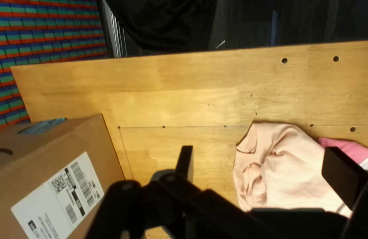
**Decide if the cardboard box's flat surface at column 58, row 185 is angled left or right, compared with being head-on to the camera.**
Right.

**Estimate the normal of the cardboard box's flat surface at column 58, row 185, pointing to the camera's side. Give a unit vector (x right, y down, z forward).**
x=0.93, y=-0.14, z=-0.34

